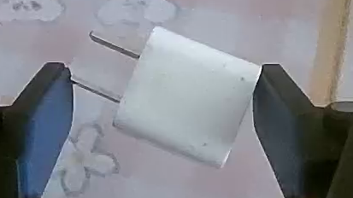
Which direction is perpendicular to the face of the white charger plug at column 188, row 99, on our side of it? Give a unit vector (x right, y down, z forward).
[-0.07, -0.05, -1.00]

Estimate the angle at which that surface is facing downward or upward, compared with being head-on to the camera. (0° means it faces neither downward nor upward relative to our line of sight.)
Up by 3 degrees

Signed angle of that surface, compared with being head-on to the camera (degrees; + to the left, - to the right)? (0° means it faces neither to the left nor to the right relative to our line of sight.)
3

